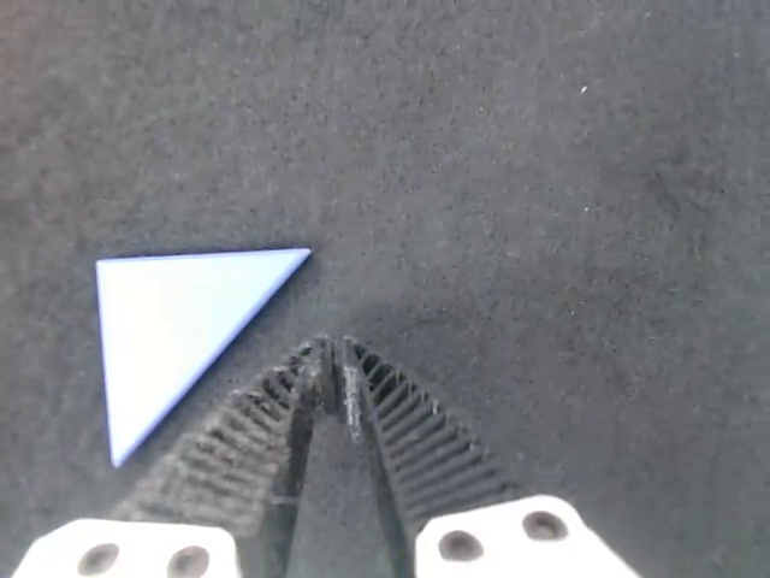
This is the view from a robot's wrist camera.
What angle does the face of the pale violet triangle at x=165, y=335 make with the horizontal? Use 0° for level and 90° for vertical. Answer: 4°
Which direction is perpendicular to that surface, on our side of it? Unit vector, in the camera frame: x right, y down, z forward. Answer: x=0.07, y=0.00, z=-1.00
